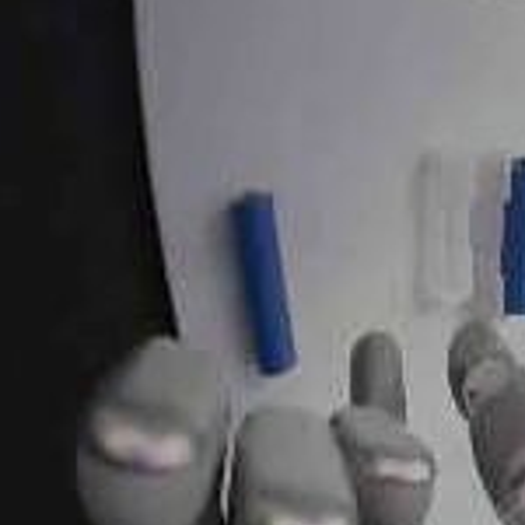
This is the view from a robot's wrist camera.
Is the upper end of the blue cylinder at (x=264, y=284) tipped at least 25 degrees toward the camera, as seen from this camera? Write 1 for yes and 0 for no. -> 0
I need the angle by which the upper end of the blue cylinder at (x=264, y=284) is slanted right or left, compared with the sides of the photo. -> 9 degrees left
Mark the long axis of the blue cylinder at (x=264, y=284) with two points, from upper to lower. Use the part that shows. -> (x=251, y=192) and (x=279, y=373)
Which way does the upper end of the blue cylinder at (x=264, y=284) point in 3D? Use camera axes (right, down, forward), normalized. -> x=-0.19, y=-0.96, z=-0.20
